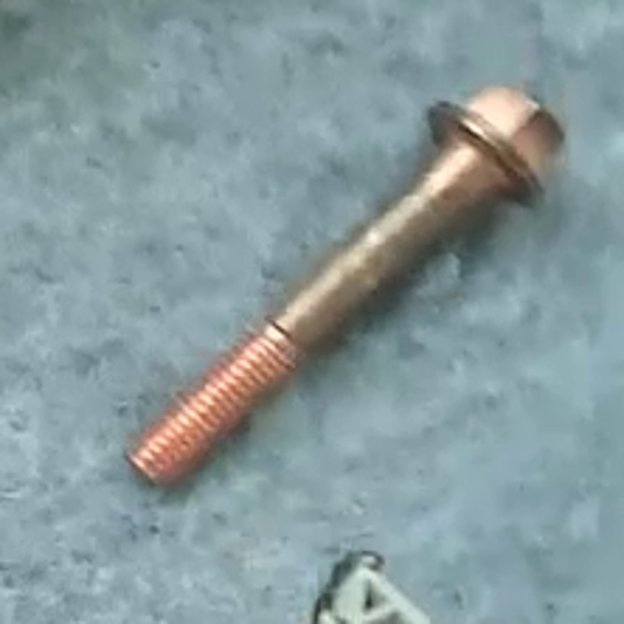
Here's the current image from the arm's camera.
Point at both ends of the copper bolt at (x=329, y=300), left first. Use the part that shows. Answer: (x=142, y=474) and (x=540, y=104)
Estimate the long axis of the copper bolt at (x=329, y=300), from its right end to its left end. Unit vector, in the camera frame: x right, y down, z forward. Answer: (-0.71, 0.70, -0.11)
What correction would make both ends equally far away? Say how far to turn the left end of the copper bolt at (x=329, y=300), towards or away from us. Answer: turn it away from us by 7°
